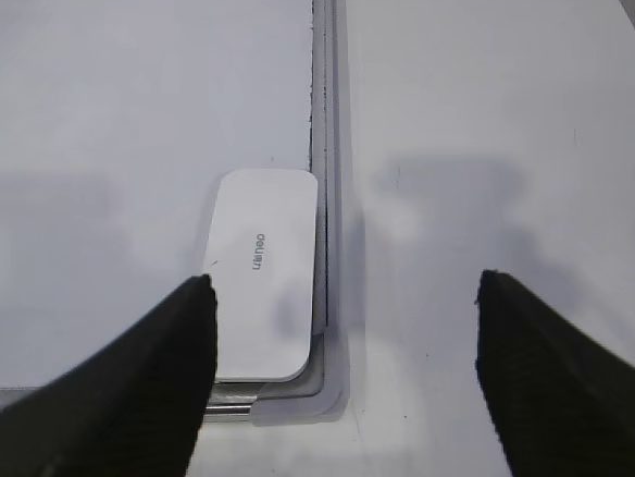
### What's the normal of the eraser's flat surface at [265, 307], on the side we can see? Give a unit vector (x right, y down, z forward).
[-0.02, -0.44, -0.90]

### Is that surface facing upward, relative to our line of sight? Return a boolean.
true

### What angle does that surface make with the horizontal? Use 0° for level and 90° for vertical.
6°

